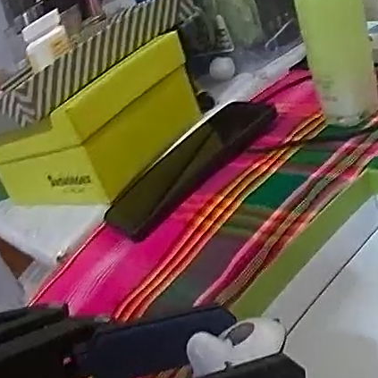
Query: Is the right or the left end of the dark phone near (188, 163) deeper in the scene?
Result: the right end
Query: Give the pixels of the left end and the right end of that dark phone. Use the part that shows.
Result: (113, 232) and (268, 99)
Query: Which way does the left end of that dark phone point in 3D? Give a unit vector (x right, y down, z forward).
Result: (-0.75, 0.61, -0.24)
